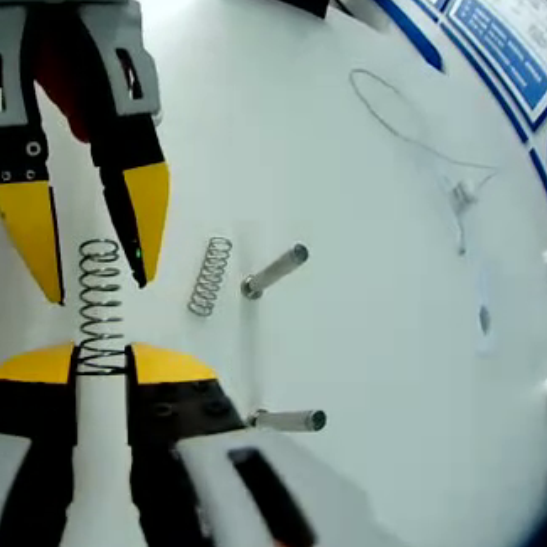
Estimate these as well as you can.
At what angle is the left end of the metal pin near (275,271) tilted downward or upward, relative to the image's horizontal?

down by 35°

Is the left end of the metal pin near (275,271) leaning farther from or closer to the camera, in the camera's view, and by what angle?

farther by 51°

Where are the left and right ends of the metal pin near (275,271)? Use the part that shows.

(243,293) and (307,248)

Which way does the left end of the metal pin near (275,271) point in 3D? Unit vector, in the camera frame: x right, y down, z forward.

x=-0.53, y=0.35, z=0.77

